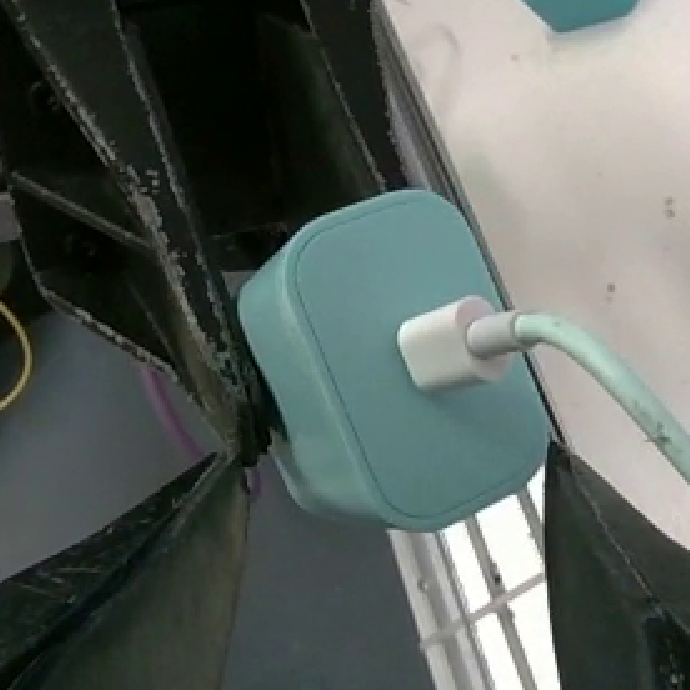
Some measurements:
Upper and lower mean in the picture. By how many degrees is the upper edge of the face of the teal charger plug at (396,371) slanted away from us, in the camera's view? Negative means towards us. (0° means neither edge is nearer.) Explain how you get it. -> Normal (right, down, forward): [0.26, -0.08, -0.96]
Result: 3
